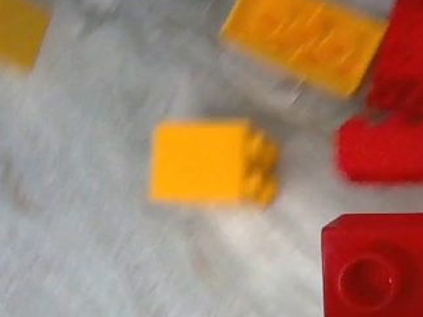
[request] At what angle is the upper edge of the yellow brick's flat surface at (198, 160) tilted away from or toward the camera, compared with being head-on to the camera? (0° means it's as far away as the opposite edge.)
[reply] 14° away.
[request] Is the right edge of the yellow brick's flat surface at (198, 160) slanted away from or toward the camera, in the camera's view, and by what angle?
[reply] 27° toward.
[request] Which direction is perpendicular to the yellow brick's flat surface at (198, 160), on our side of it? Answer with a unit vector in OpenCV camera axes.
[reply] x=-0.42, y=-0.22, z=-0.88
